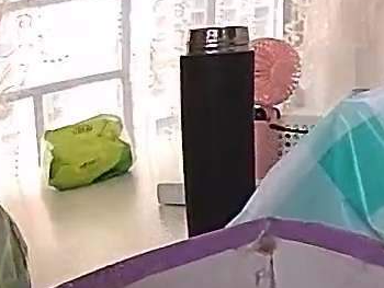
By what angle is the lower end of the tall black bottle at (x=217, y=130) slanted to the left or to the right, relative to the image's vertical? 1 deg to the left
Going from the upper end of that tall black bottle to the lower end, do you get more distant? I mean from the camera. yes
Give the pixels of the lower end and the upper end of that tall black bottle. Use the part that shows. (x=217, y=236) and (x=222, y=25)
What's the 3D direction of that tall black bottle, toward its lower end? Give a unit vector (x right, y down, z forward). [0.02, 0.98, 0.20]
